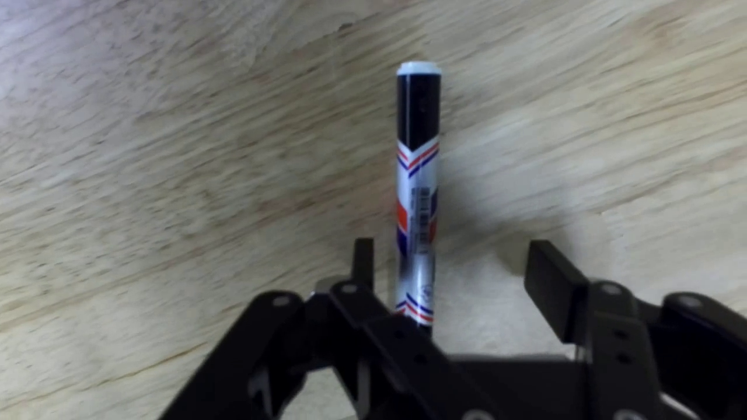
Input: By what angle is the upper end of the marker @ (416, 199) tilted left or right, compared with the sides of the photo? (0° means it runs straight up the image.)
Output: Right by 1 degree
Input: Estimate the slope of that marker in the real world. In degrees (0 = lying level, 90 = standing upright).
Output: 2 degrees
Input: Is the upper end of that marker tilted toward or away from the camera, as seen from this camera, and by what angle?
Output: Toward by 14 degrees
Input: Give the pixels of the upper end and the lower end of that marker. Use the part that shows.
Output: (419, 61) and (413, 334)
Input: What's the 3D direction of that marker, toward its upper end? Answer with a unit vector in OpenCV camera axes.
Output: [0.00, -0.97, -0.24]
